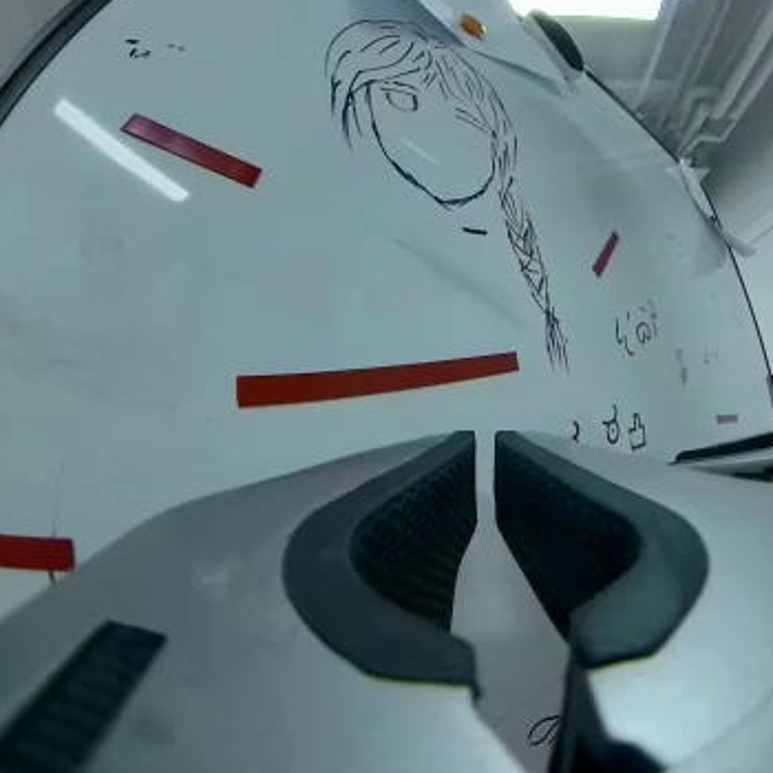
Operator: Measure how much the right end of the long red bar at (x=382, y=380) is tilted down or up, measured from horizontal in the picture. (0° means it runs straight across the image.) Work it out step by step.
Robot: Ends: right (x=517, y=361); left (x=236, y=393)
Result: 6 degrees up
